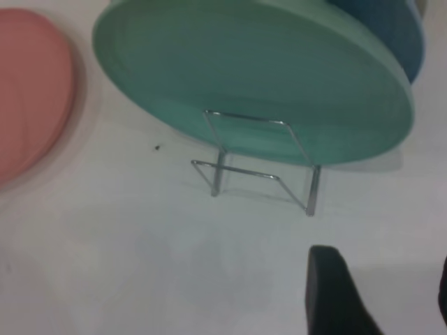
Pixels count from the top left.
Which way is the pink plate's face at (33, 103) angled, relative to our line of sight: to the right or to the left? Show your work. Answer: Normal (right, down, forward): (-0.28, -0.24, -0.93)
Result: To the left
